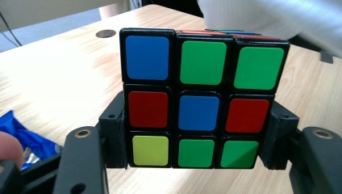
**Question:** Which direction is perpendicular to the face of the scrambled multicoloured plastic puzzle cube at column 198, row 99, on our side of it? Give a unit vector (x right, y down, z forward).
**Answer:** [0.00, 0.32, -0.95]

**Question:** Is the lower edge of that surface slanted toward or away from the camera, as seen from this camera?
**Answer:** away from the camera

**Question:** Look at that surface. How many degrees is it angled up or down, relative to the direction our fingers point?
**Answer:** 1° down

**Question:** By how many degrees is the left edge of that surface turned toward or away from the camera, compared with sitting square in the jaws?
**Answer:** 0°

